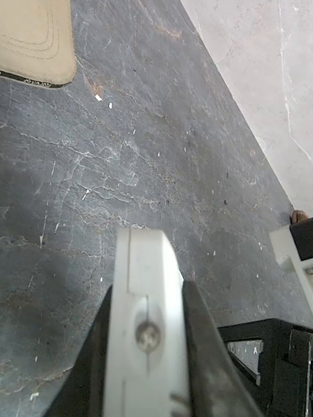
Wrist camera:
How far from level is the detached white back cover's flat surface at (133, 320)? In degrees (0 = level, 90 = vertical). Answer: 55 degrees.
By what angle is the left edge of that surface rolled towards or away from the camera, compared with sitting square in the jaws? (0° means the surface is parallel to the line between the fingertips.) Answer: Towards by 1 degree.
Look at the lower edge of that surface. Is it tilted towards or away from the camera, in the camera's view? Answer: Towards.
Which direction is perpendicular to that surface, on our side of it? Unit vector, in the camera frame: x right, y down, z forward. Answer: [0.02, -0.54, -0.84]
